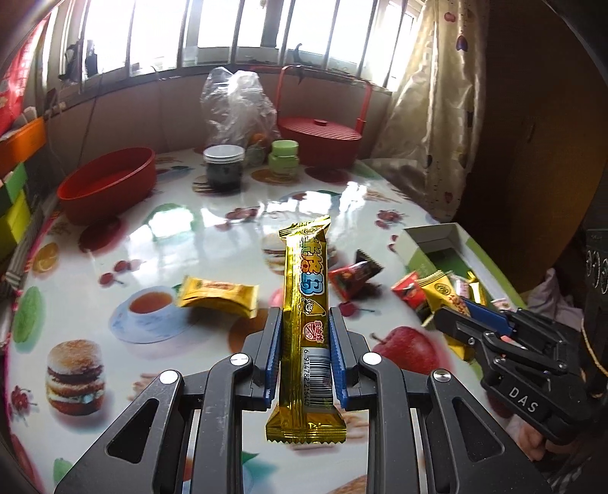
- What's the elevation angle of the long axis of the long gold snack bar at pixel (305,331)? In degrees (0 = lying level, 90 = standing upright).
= 11°.
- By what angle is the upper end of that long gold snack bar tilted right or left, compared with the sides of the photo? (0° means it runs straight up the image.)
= 0°.
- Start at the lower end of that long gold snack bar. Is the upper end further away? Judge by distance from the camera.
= Yes.
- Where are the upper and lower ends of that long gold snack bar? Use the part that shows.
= (305,216) and (304,443)
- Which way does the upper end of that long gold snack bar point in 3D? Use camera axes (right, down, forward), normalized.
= x=0.00, y=-0.80, z=0.60
